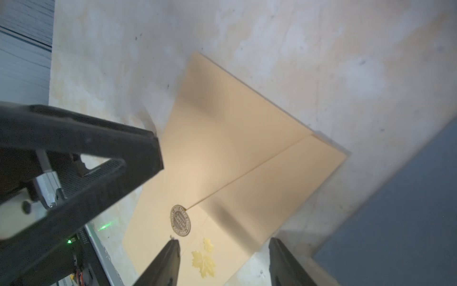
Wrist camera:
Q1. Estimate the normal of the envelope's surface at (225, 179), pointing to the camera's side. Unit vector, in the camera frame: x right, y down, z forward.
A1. (-0.49, 0.07, -0.87)

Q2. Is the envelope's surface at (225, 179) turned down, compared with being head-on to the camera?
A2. Yes.

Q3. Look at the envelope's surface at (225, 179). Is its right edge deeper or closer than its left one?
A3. Closer.

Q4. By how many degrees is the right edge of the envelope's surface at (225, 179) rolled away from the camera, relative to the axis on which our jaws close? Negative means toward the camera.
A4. -30

